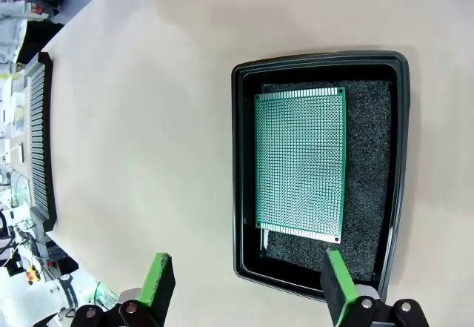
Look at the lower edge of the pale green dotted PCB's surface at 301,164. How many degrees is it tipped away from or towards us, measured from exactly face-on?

5 degrees away

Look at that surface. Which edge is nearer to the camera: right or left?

right

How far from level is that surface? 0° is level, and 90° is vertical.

1 degree

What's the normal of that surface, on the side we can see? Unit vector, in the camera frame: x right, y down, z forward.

x=-0.58, y=0.08, z=-0.81

